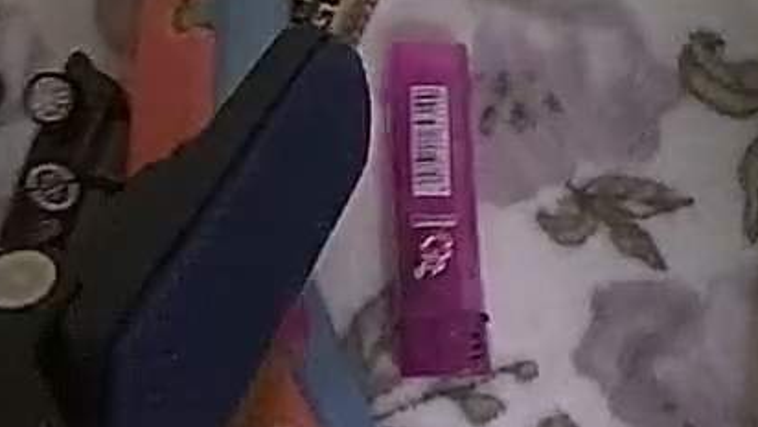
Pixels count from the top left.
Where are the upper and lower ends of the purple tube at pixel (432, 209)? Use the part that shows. (421, 37) and (451, 379)
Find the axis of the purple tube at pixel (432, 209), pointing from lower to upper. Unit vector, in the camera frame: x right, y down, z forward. [-0.03, -0.98, 0.19]
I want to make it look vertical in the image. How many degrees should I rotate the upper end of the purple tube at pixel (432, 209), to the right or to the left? Turn it right by 5°.
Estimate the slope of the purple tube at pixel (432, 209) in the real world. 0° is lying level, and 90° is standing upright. 1°.
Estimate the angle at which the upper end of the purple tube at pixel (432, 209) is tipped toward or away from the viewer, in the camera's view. Away by 12°.
